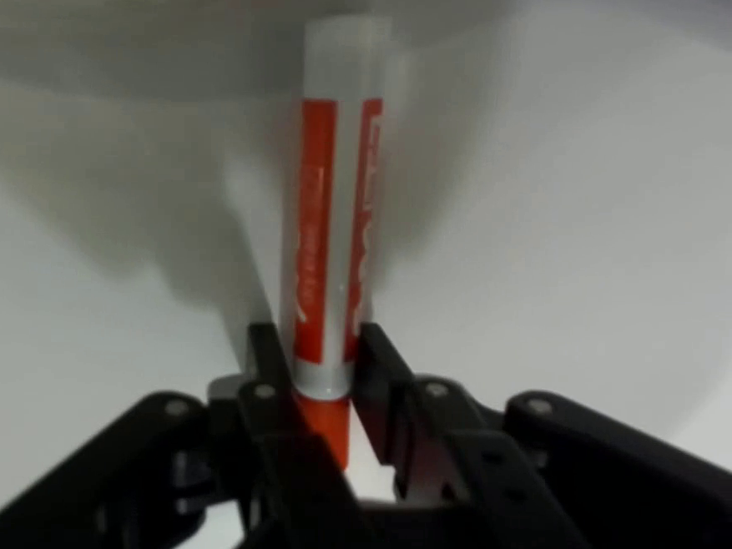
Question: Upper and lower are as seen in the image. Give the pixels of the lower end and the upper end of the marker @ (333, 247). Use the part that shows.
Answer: (320, 465) and (347, 15)

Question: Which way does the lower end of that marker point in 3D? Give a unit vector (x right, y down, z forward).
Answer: (-0.07, 0.96, 0.26)

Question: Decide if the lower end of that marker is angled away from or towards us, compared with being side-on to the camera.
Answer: Away.

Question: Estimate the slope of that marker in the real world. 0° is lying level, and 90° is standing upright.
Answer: 5°.

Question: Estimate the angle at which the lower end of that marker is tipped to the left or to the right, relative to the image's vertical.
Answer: 4° left.

